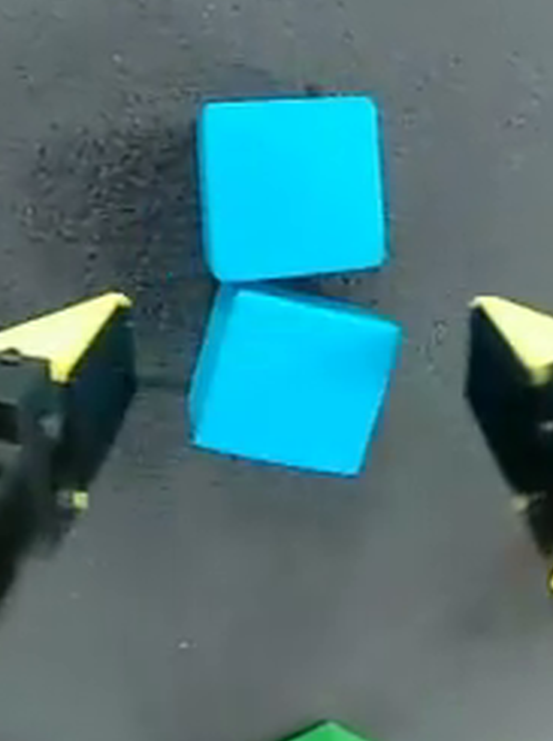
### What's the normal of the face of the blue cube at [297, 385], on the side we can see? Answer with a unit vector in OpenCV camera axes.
[0.16, 0.26, -0.95]

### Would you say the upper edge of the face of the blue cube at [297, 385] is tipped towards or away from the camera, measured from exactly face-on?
Towards

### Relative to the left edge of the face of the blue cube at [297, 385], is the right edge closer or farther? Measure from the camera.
Farther

